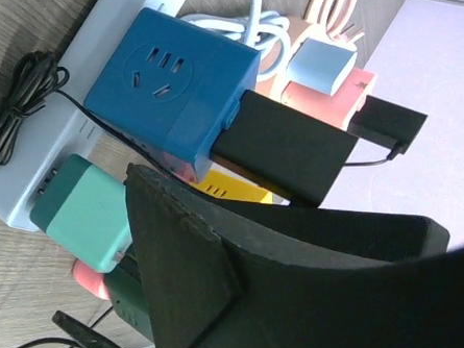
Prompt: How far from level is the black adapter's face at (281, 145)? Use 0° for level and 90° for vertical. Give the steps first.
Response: Normal (right, down, forward): x=-0.03, y=-0.23, z=-0.97
Up: x=0.84, y=0.47, z=-0.28
Result: 82°

